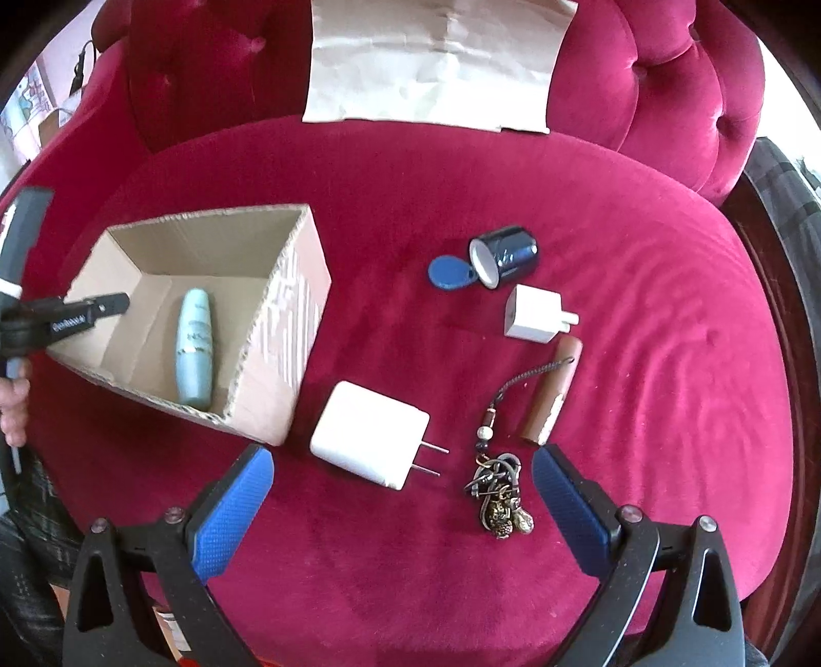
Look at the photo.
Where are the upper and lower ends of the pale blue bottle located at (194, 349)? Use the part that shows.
(197, 288) and (197, 411)

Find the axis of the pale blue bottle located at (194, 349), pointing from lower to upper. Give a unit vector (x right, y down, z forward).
[-0.28, -0.87, 0.40]

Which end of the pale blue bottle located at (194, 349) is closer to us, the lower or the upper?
Lower.

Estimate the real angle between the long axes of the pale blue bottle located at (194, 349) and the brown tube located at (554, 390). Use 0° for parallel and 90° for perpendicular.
47°.

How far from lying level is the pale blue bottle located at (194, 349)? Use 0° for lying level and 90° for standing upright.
0°.

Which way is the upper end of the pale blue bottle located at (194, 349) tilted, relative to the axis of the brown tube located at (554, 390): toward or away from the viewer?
Away.

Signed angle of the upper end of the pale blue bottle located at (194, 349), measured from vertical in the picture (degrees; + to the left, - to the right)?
0

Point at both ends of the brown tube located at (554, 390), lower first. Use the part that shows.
(530, 443) and (575, 336)

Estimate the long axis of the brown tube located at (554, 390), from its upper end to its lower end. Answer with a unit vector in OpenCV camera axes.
[-0.51, 0.80, -0.33]

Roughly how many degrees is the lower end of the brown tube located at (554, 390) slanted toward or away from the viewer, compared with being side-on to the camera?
Toward by 23°.

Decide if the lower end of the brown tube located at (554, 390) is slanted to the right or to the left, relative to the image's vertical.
Left.

